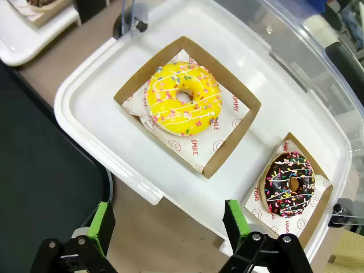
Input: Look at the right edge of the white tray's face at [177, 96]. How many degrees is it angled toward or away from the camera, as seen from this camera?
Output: Away by 14°.
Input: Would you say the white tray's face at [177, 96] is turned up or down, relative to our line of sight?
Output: Up.
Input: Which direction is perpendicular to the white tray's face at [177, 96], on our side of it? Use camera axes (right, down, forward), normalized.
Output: [0.24, -0.18, -0.95]
